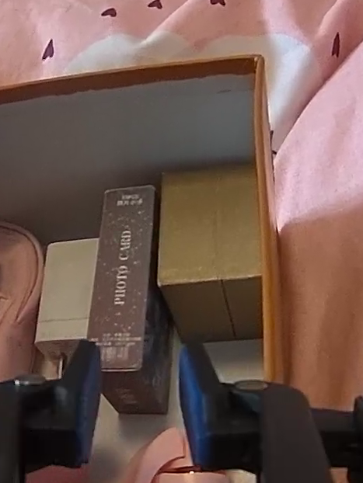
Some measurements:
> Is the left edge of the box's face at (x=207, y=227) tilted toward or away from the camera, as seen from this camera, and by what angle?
10° away.
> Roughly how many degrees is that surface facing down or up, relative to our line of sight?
34° up.
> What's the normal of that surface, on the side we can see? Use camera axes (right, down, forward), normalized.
[-0.18, -0.53, -0.83]
